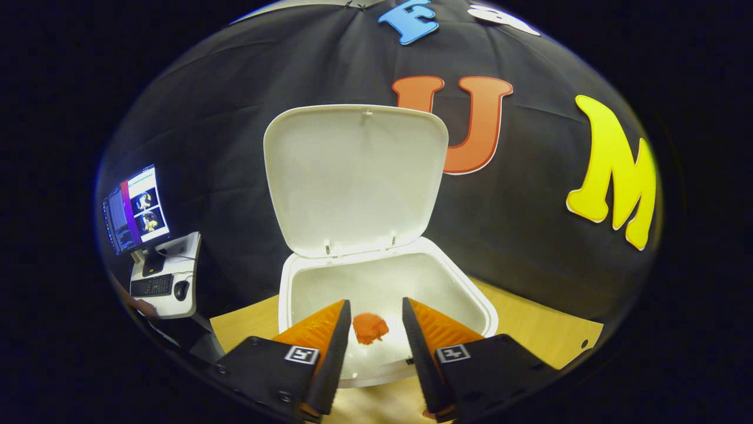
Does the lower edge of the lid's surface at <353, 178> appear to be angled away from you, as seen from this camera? Yep.
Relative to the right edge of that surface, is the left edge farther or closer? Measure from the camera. Closer.
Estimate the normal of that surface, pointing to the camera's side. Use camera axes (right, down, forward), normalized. [0.30, 0.52, -0.80]
